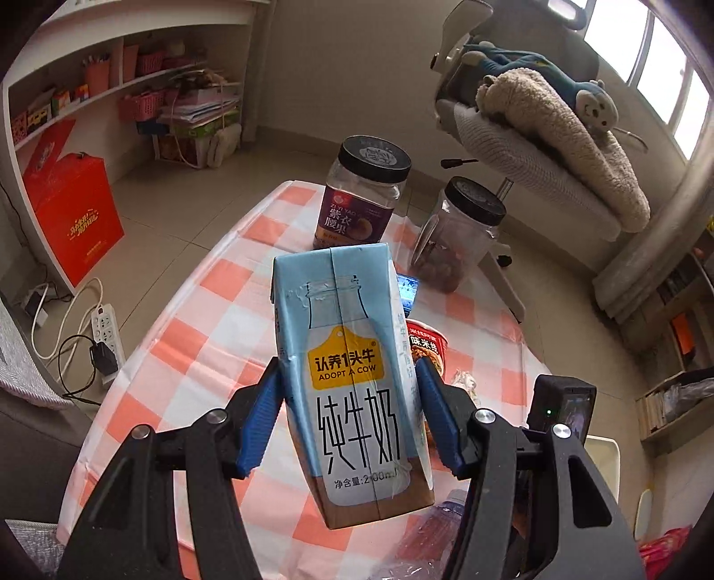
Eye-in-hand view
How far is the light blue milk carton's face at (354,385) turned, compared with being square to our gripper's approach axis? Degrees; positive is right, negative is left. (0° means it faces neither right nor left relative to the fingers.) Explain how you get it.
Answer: Normal (right, down, forward): (0.05, -0.26, -0.96)
Fingers: (-0.03, -0.24, 0.97)
Result: 1
